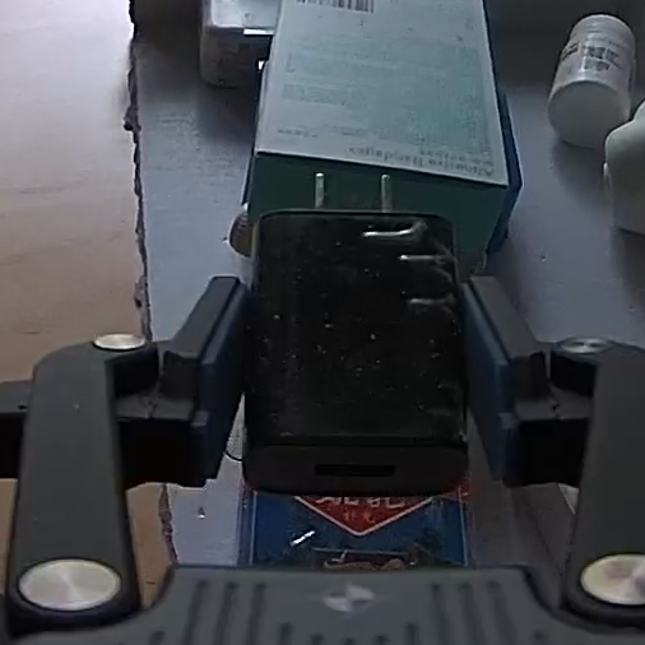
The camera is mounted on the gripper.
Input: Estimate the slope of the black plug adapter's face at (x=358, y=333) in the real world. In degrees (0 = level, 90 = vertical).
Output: 9 degrees
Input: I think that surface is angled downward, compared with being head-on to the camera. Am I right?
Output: no
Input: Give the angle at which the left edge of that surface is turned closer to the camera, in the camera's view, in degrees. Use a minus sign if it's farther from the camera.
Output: 0
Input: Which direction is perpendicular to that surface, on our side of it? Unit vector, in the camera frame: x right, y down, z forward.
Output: (-0.03, -0.55, -0.84)
